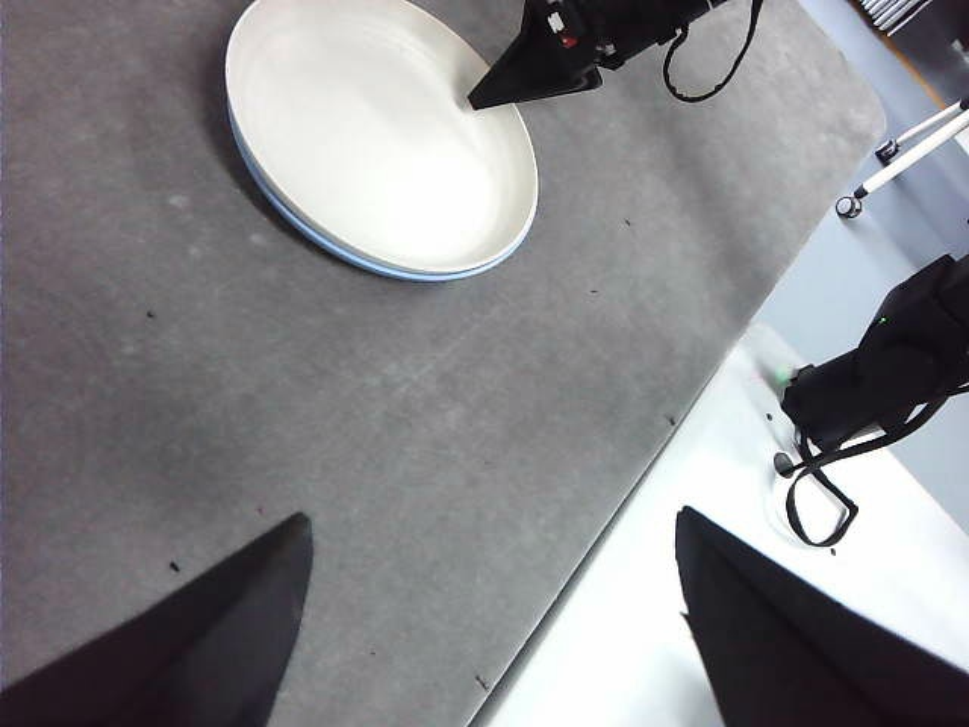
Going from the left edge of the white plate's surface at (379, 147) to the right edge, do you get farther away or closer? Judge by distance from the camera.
Farther away
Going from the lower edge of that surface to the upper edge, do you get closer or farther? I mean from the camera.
Farther
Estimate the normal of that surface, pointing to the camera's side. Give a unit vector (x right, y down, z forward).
(0.47, -0.36, -0.81)
